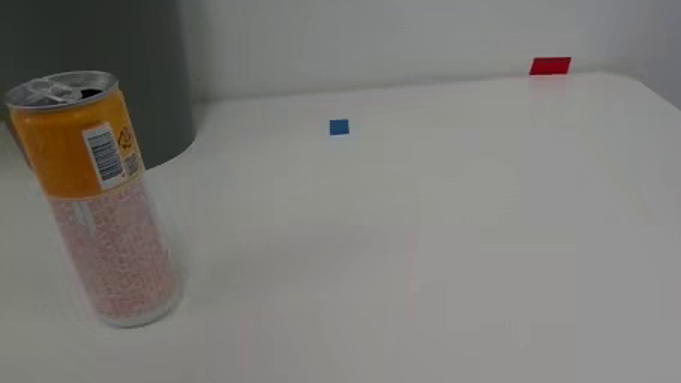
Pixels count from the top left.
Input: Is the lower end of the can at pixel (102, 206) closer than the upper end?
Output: No
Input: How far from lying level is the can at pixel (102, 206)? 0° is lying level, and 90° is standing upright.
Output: 88 degrees
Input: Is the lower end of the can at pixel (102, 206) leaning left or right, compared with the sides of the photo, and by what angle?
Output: Right by 21 degrees
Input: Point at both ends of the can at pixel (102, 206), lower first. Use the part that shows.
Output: (147, 323) and (52, 75)
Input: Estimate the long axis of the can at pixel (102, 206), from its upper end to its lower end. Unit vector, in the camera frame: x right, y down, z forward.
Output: [0.08, 0.88, 0.47]
